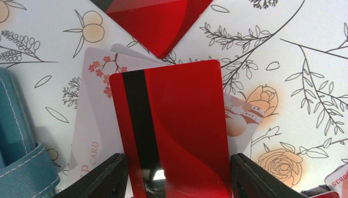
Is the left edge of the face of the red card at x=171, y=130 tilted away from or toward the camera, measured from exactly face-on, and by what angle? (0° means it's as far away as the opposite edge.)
6 degrees away from the camera
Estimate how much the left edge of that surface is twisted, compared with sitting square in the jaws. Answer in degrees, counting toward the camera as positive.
-3
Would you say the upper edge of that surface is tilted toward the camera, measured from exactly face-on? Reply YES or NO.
YES
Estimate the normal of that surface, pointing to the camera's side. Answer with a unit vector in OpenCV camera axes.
x=-0.08, y=0.19, z=-0.98
